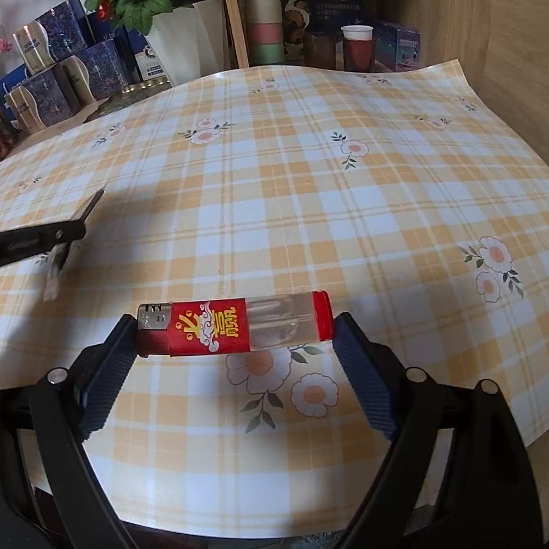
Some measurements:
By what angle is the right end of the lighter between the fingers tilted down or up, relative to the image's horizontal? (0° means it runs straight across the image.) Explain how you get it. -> Ends: right column 331, row 313; left column 136, row 333
Result: 6 degrees up
